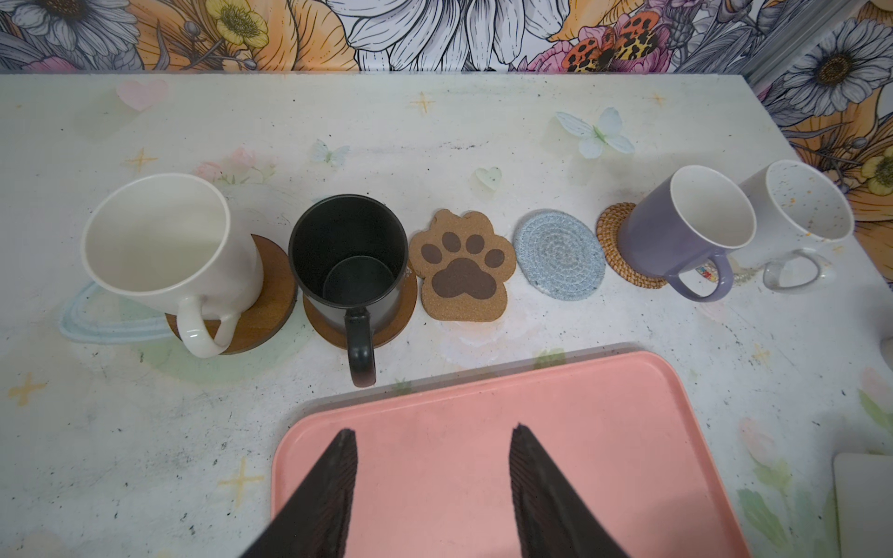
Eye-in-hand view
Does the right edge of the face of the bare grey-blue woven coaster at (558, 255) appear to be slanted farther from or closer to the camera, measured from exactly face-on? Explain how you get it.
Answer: Normal (right, down, forward): [0.14, -0.38, -0.92]
Result: farther
